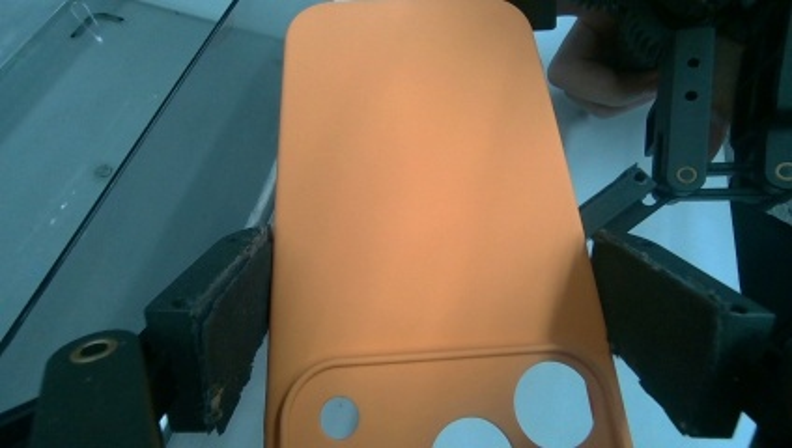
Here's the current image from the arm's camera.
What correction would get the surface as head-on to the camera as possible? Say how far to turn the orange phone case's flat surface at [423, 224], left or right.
Turn it left by 5 degrees.
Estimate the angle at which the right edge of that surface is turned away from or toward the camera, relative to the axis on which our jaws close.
Away by 1 degree.
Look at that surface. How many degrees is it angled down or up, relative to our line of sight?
Up by 22 degrees.
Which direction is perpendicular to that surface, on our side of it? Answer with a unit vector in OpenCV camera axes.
x=0.02, y=-0.38, z=-0.92
